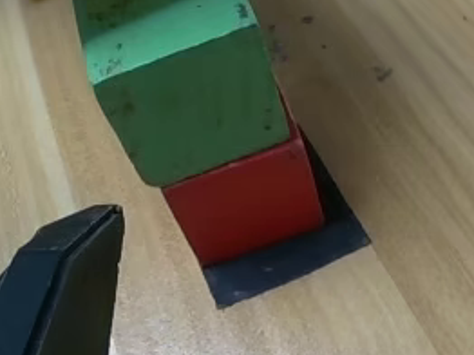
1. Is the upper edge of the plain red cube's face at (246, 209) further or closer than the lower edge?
closer
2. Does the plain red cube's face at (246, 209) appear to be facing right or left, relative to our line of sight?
right
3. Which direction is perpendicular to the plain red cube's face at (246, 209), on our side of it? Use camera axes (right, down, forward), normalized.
[0.23, 0.68, -0.70]
